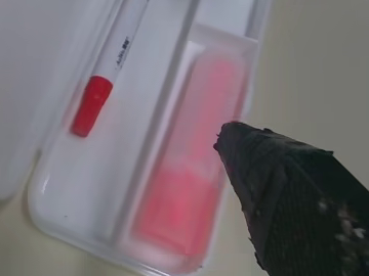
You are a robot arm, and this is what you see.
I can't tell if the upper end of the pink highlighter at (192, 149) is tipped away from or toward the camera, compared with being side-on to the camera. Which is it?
Away

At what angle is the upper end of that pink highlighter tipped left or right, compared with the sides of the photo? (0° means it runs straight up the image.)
Right by 17 degrees

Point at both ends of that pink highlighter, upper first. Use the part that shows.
(221, 51) and (162, 247)

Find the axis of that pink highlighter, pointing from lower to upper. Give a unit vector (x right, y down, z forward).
[0.27, -0.87, 0.42]

